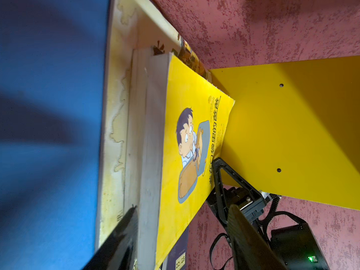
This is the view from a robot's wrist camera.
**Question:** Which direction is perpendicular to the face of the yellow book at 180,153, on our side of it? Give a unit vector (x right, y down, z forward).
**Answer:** x=0.90, y=0.12, z=-0.43

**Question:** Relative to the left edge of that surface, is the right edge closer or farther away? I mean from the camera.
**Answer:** farther away

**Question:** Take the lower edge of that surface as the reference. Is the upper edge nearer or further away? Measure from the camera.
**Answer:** nearer

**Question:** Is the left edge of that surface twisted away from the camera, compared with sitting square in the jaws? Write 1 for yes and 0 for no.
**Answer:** 0

